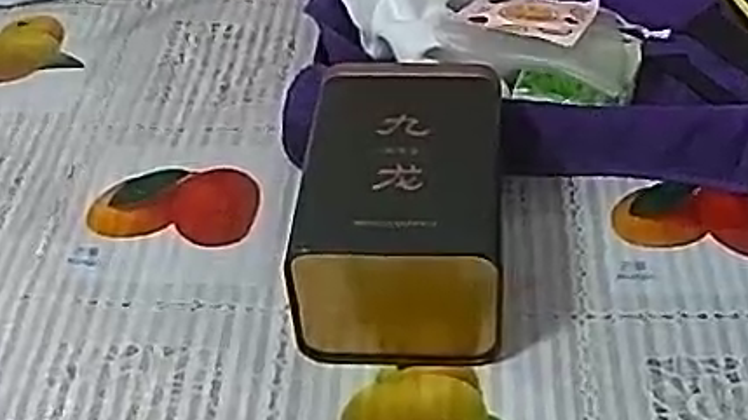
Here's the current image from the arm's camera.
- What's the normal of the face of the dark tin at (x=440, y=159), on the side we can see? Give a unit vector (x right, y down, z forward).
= [-0.07, -0.73, -0.68]
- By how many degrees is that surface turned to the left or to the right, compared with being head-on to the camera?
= 3 deg to the left
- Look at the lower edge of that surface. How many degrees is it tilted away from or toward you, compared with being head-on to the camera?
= 49 deg toward me
